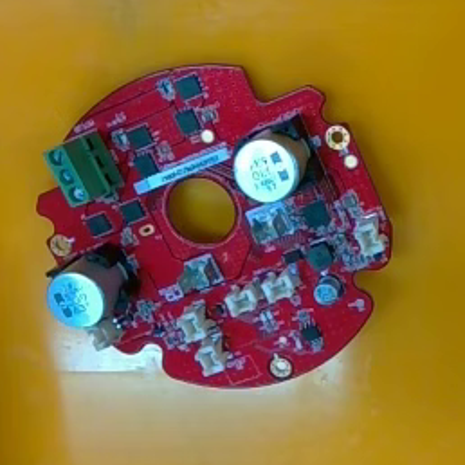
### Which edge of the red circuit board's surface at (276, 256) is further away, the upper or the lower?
Lower

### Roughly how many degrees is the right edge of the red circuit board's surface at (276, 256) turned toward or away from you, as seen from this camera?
Toward by 14 degrees

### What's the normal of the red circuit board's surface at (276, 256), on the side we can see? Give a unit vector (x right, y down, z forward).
[-0.29, 0.34, -0.90]

